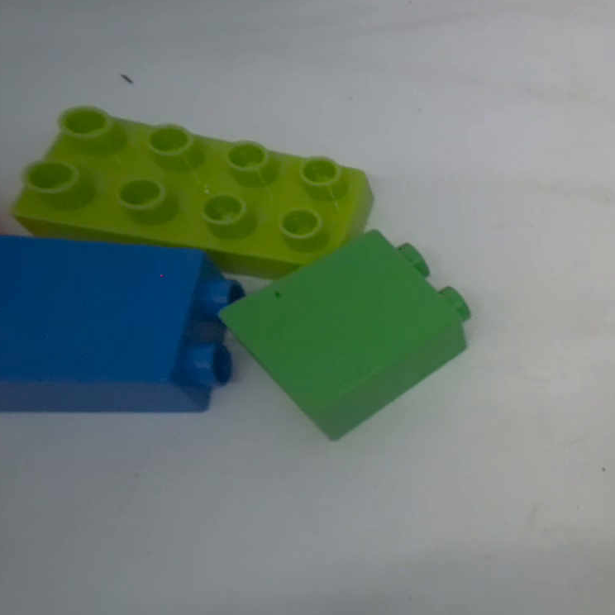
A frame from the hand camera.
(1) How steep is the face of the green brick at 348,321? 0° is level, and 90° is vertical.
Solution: 2°
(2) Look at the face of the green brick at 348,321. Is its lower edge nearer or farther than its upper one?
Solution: nearer
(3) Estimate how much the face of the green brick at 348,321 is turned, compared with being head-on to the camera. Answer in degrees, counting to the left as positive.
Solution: 14
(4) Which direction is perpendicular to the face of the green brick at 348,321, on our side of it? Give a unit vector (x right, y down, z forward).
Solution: [-0.24, -0.51, -0.82]
